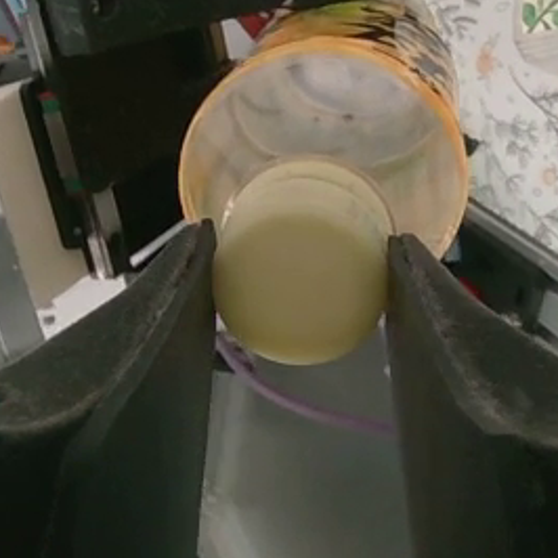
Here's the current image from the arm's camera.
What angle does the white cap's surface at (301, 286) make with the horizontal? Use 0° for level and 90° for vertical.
59°
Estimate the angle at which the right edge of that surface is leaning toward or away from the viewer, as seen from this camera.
5° toward the viewer
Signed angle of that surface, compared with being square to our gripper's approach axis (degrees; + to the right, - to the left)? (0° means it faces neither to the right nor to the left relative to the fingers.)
-6
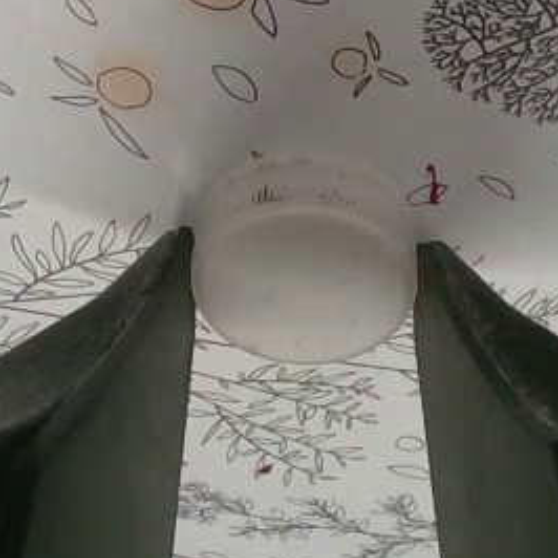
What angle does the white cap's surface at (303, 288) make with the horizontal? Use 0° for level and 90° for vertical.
3°
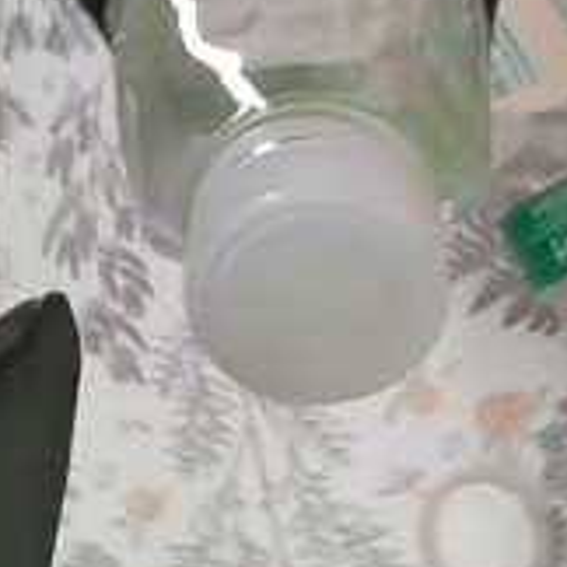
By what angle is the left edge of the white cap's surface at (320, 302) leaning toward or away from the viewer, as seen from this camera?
2° toward the viewer
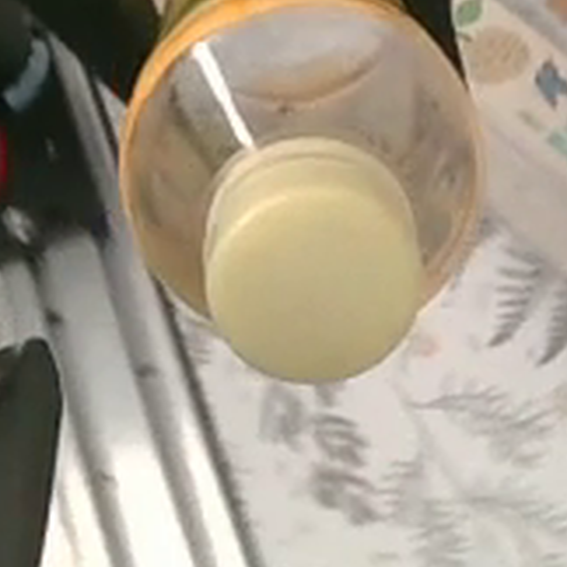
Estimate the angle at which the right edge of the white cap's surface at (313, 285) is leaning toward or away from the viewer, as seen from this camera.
4° away from the viewer
